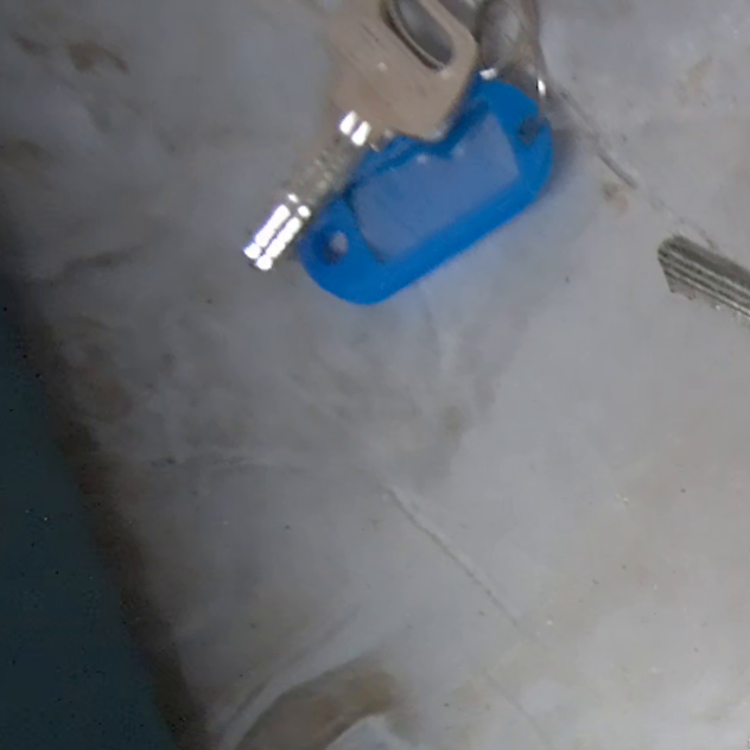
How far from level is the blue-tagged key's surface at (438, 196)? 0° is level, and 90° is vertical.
10 degrees
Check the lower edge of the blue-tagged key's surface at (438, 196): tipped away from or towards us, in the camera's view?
Towards
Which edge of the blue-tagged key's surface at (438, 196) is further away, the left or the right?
Left
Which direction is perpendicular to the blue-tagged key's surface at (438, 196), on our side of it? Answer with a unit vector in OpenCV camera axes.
(-0.64, -0.18, -0.75)
